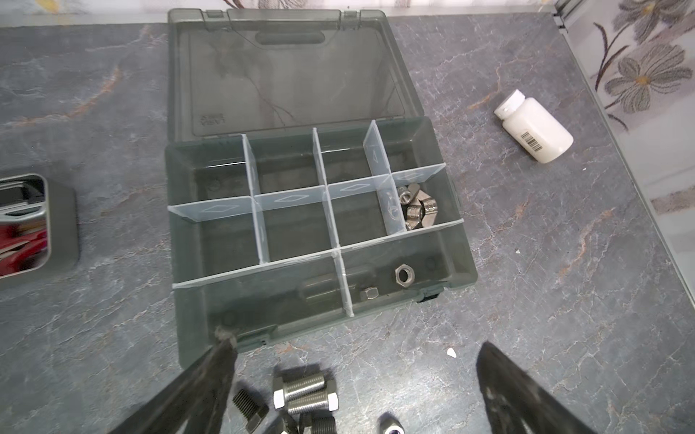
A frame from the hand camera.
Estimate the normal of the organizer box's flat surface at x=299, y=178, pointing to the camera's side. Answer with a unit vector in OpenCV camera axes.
[0.17, -0.23, -0.96]
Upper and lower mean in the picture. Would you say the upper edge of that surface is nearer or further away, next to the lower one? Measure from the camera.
further away
